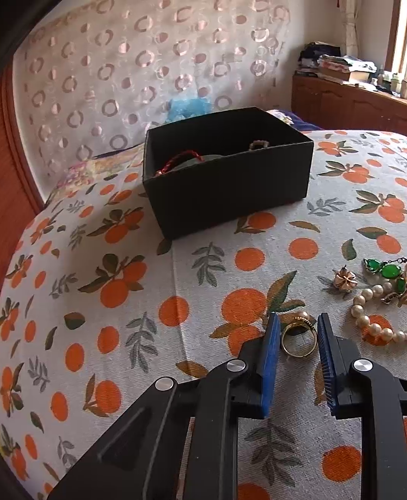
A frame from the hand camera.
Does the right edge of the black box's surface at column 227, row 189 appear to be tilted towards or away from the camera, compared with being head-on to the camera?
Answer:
away from the camera
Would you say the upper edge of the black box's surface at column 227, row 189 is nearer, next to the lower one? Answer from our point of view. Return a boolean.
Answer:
true
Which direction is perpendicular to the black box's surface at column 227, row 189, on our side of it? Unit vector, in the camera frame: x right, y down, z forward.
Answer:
[0.25, 0.67, -0.69]
